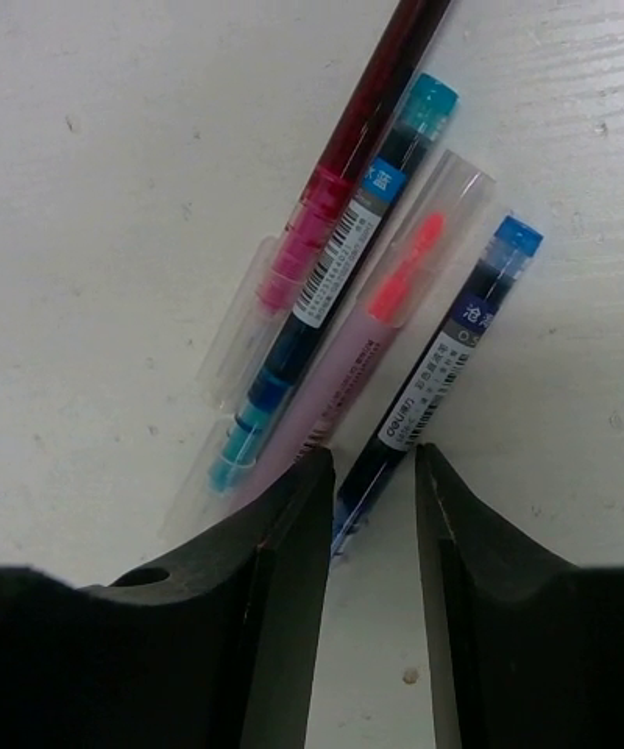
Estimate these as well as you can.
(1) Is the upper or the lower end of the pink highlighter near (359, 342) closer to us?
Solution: the upper end
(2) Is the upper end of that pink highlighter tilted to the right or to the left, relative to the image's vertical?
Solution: right
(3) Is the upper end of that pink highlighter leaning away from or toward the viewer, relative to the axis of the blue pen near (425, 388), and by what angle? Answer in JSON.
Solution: {"direction": "none", "degrees": 0}
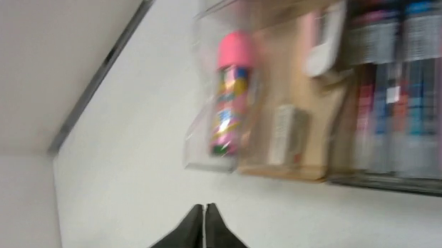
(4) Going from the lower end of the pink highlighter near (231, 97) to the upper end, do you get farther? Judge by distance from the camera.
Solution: yes
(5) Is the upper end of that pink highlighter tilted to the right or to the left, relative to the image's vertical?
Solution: right
